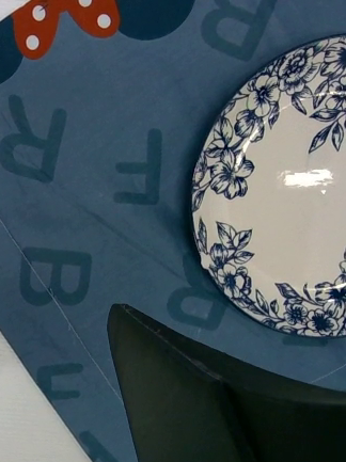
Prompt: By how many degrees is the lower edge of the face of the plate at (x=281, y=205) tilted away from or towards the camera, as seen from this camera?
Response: Away by 4°.

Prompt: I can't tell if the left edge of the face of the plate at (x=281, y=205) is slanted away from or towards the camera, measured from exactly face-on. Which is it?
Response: Towards.

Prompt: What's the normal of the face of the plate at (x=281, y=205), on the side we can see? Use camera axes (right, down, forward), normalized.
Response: x=0.39, y=0.10, z=-0.92

